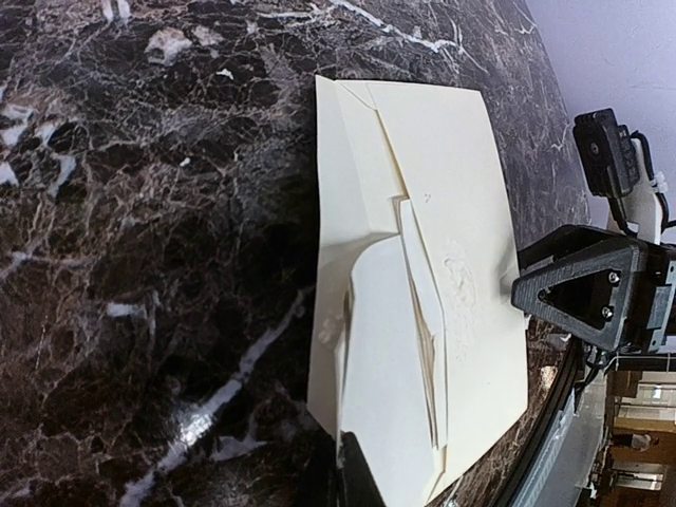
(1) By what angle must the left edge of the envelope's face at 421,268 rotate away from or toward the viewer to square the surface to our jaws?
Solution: Turn it 40° away from the viewer
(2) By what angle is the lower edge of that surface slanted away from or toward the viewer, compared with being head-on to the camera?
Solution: 5° toward the viewer
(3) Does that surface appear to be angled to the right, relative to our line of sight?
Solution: Yes
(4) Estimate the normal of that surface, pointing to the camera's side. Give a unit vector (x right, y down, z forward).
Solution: (0.64, -0.08, -0.76)
